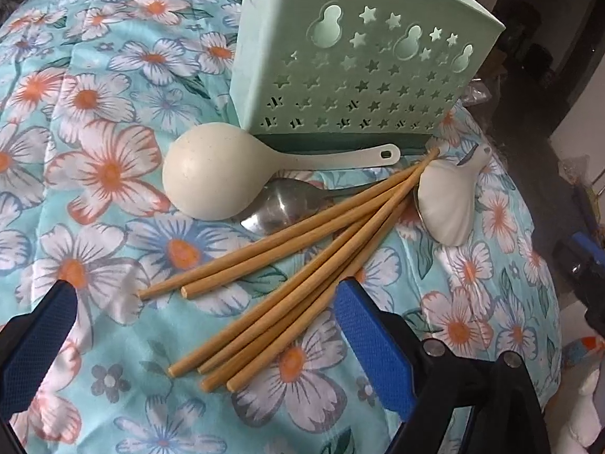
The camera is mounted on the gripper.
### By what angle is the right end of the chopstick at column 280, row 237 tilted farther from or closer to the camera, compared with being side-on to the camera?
33 degrees farther

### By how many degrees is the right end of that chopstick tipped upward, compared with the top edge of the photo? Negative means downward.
25

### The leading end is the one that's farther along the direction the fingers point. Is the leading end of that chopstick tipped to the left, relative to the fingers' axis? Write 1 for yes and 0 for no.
0

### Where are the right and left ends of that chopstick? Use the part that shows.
column 417, row 168 and column 138, row 296

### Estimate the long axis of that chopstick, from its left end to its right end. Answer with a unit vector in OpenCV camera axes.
x=0.79, y=-0.36, z=0.50

